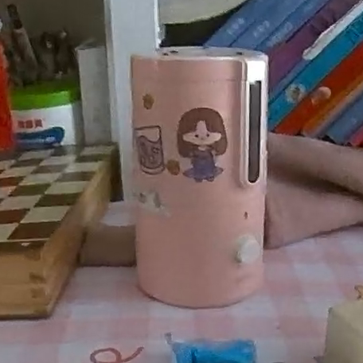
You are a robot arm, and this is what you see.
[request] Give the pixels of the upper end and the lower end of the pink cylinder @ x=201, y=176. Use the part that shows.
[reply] x=201, y=47 and x=201, y=307
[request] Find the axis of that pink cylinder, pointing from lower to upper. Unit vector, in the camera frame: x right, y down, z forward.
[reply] [-0.01, -0.95, -0.30]
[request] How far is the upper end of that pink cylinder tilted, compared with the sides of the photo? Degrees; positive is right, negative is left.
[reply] 0
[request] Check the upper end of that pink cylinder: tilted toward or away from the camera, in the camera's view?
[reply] Toward the camera
